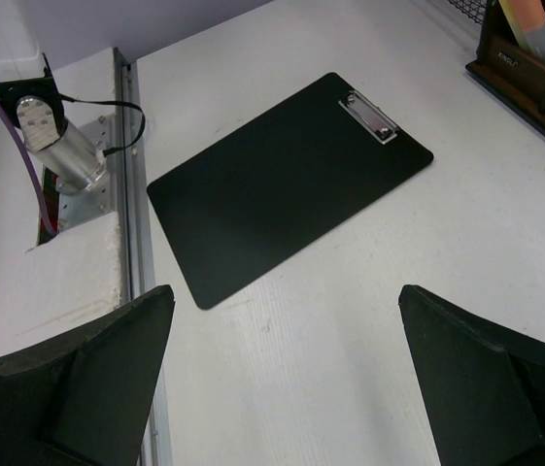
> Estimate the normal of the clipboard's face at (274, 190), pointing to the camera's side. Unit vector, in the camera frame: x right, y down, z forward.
[-0.29, -0.48, -0.83]
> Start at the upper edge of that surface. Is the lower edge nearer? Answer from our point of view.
Yes
